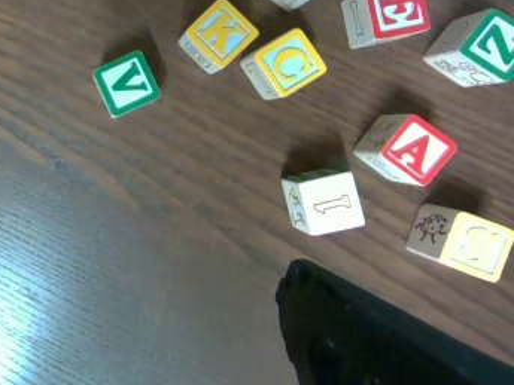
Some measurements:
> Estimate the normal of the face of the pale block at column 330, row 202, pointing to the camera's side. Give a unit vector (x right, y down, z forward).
(0.26, 0.13, -0.96)
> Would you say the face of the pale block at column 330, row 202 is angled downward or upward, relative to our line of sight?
downward
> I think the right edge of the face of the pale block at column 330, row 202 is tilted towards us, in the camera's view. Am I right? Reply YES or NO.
NO
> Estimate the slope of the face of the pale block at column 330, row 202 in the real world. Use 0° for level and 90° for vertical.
2°
